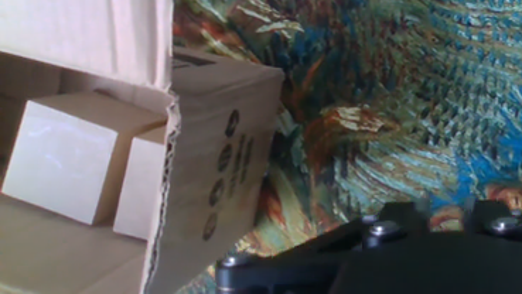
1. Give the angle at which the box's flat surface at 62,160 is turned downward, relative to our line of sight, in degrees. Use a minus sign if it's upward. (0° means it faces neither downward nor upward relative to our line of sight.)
11
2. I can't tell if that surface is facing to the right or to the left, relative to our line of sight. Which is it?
Left
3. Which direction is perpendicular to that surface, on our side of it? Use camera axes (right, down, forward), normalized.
[-0.34, 0.17, -0.93]
